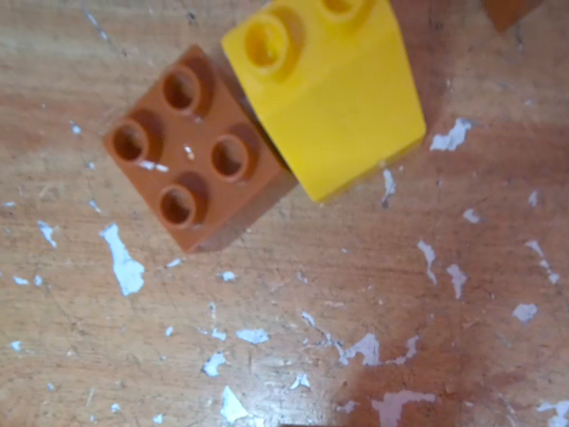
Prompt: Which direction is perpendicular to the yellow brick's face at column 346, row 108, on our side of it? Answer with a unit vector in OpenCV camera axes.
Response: (0.09, 0.54, -0.83)

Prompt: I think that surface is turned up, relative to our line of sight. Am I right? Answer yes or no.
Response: no

